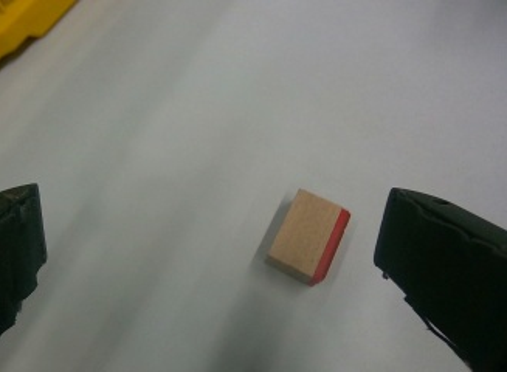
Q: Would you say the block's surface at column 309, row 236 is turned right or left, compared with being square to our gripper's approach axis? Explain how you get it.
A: Normal (right, down, forward): x=0.08, y=-0.43, z=-0.90
Fingers: x=-0.21, y=-0.30, z=0.93
Result: Left
